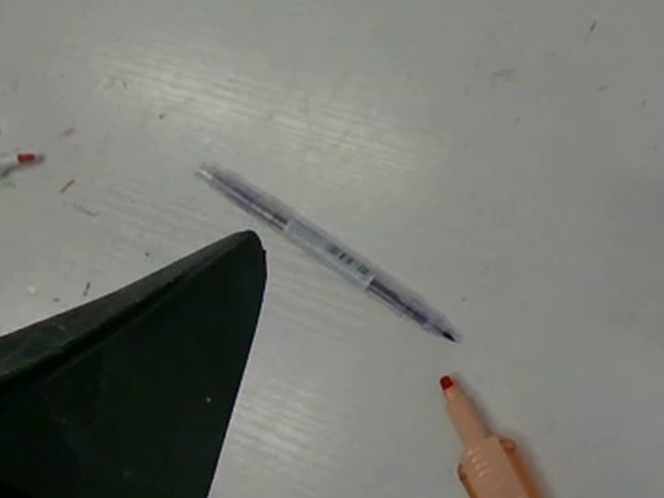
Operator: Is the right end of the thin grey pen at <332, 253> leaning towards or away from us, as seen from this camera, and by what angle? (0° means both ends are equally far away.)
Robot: towards by 17 degrees
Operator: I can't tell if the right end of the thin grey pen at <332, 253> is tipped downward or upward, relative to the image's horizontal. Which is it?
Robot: down
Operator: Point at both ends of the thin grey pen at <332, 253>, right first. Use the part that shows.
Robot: <458, 336> and <202, 166>
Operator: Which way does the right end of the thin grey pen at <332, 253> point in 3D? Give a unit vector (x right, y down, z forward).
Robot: (0.79, 0.54, -0.28)
